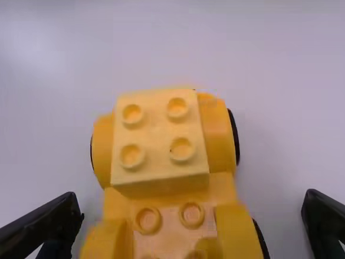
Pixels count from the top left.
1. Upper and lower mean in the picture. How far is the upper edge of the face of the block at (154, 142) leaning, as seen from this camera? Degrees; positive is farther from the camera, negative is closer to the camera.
23
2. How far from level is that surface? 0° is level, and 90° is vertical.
4 deg
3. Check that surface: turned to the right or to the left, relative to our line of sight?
To the left
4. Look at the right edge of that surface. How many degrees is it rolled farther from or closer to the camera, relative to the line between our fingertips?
6 deg closer to the camera
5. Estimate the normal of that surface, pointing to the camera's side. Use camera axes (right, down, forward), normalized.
x=-0.18, y=-0.43, z=-0.89
